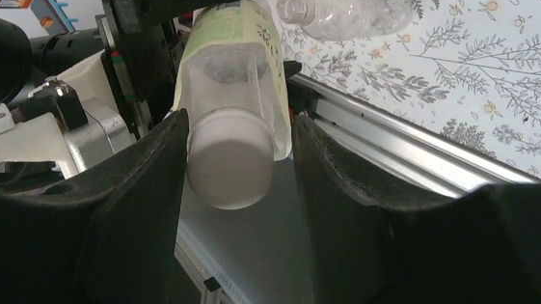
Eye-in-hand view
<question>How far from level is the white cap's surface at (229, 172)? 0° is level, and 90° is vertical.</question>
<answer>51 deg</answer>
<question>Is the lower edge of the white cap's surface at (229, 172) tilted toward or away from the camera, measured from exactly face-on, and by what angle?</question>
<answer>25 deg away</answer>
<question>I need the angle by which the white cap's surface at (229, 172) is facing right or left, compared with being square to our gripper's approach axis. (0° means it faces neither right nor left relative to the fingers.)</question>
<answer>1 deg left</answer>
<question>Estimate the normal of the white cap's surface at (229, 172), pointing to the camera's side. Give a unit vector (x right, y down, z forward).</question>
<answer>[0.05, 0.37, -0.93]</answer>
